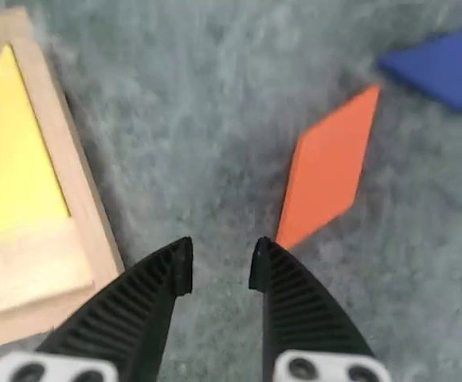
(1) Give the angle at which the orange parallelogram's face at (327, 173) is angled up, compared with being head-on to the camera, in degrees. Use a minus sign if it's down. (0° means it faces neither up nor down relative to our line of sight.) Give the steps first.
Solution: Normal (right, down, forward): (0.10, 0.17, -0.98)
Result: -8
